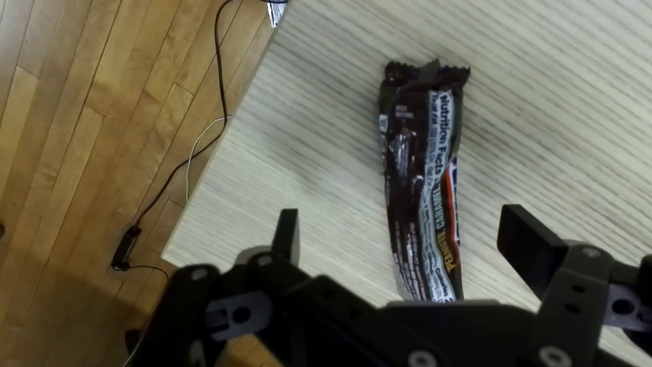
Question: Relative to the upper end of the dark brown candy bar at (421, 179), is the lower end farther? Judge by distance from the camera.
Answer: yes

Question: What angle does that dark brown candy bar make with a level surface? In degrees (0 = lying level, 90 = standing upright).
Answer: 1 degree

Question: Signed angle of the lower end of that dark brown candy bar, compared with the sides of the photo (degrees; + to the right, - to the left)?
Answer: 2

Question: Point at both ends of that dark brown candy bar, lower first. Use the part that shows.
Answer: (426, 301) and (417, 57)

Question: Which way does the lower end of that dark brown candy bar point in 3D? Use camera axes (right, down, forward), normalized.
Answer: x=0.14, y=0.90, z=0.41

